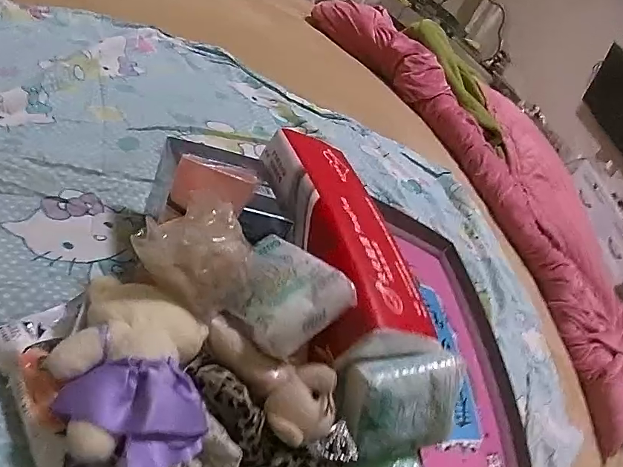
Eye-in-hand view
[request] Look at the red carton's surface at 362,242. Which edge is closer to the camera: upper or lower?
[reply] The lower edge
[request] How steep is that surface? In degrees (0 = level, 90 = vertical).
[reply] 3 degrees
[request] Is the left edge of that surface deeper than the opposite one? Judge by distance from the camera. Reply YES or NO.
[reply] NO
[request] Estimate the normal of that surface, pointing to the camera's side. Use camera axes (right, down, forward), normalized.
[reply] [0.53, -0.68, -0.50]
